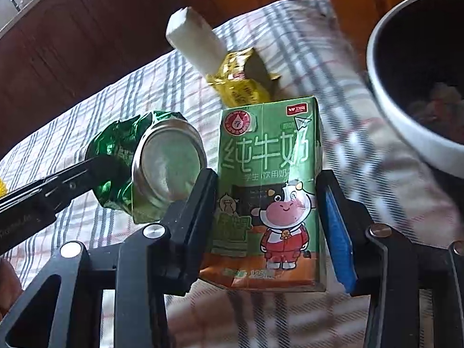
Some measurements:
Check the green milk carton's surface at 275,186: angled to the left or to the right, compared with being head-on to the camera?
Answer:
left
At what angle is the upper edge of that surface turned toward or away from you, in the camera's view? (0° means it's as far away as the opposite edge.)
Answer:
away by 22°
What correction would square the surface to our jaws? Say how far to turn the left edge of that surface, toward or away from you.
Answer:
turn it toward me by 17°
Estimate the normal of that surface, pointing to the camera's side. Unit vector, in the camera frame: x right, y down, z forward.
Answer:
(-0.37, -0.41, -0.83)
